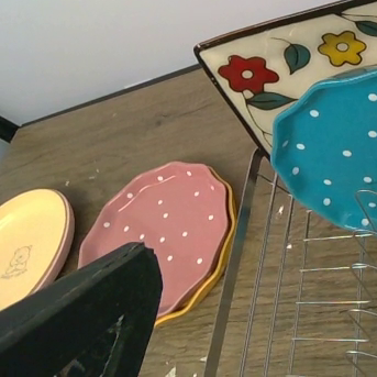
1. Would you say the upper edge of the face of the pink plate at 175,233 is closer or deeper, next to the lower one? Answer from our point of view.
Deeper.
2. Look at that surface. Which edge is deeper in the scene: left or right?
The left edge.
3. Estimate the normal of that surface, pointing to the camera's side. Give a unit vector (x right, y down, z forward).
[-0.56, -0.45, -0.70]
